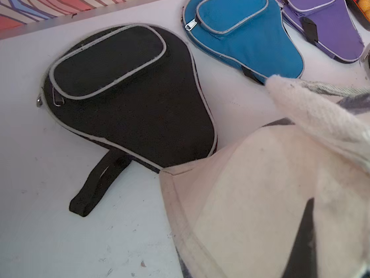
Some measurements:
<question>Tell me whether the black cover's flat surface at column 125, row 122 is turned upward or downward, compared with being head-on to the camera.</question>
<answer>upward</answer>
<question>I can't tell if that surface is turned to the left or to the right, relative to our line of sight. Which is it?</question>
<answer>to the left</answer>
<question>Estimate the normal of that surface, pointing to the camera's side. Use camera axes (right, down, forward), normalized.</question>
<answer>[-0.26, -0.18, -0.95]</answer>
